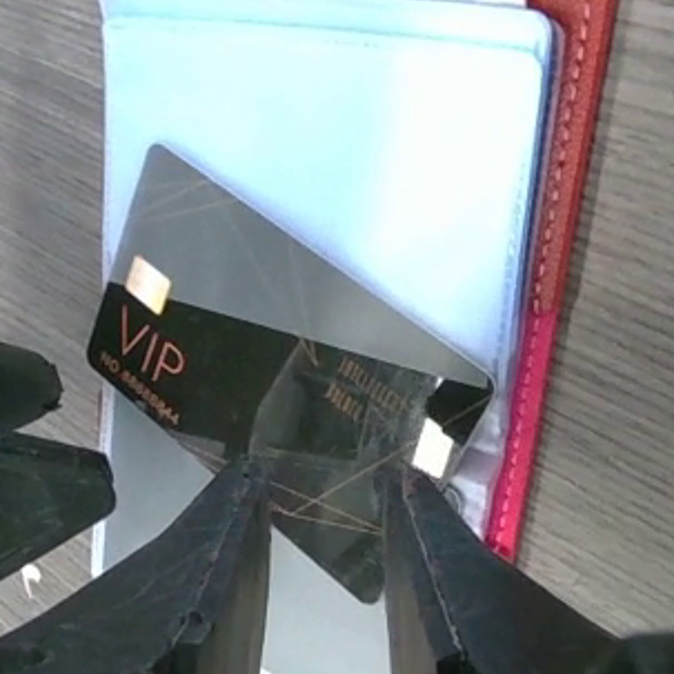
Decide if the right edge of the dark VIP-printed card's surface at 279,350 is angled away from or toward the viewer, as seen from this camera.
toward the viewer
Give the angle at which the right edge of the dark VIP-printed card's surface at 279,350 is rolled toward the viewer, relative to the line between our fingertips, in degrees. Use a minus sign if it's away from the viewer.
34
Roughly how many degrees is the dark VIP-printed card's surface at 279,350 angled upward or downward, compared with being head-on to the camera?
downward by 10°
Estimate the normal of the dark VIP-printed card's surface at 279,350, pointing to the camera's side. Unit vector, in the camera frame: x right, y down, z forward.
(-0.56, 0.13, -0.82)
